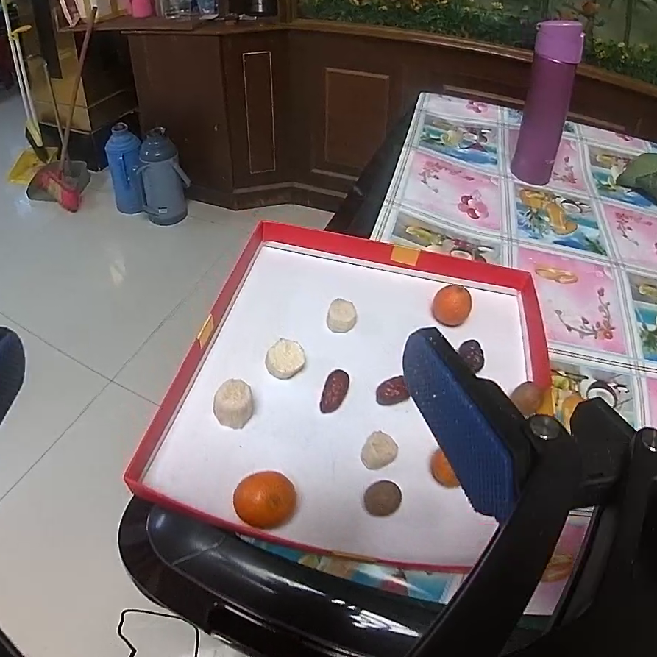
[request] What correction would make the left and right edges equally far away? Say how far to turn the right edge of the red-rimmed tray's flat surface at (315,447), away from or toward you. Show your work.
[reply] Normal (right, down, forward): (0.13, -0.63, -0.76)
Result: turn it toward me by 8°
